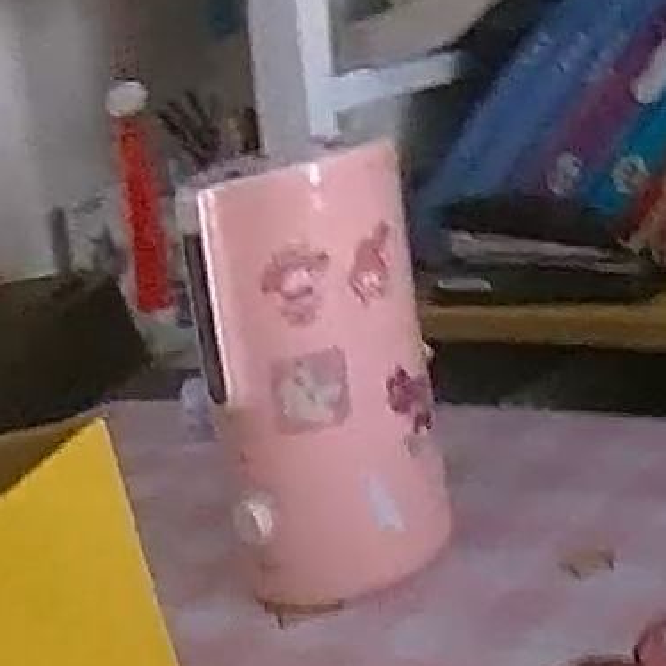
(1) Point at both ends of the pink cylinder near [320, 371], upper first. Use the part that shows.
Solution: [283, 150] and [371, 592]
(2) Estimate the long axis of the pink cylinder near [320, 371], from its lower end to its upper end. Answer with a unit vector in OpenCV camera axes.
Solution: (-0.23, -0.95, -0.23)
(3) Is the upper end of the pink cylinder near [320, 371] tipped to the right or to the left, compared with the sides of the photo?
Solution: to the left
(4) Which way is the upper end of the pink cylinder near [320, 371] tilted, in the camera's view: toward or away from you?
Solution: toward me
